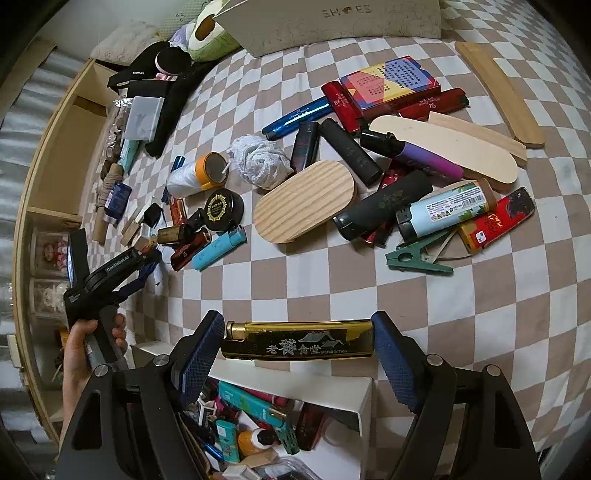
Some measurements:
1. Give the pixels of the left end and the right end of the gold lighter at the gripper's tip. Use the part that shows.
(x=221, y=340) and (x=374, y=338)
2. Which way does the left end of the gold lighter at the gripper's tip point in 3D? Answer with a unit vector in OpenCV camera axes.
[-1.00, 0.03, 0.03]
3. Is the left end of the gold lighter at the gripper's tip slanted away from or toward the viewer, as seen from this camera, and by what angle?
2° away
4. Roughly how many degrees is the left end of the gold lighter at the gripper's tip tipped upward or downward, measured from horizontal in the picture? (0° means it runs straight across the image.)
1° down
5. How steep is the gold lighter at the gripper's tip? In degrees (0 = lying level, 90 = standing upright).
25°
